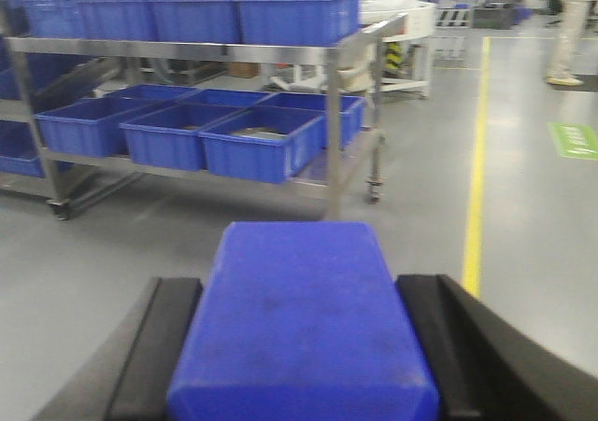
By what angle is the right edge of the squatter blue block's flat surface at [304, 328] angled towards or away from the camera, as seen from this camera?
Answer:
1 degree away
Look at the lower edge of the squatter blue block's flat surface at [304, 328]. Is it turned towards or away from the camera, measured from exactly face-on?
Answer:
Towards
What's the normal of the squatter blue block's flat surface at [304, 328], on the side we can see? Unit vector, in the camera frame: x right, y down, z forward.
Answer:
x=0.00, y=-0.89, z=-0.46
